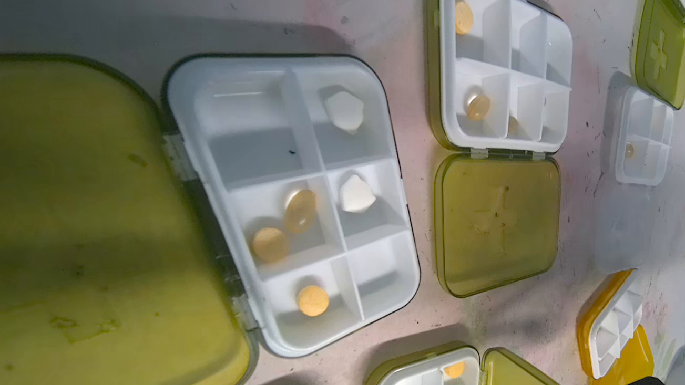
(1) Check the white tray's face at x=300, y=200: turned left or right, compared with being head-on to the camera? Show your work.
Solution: Normal (right, down, forward): (0.31, 0.09, -0.95)
Result: right
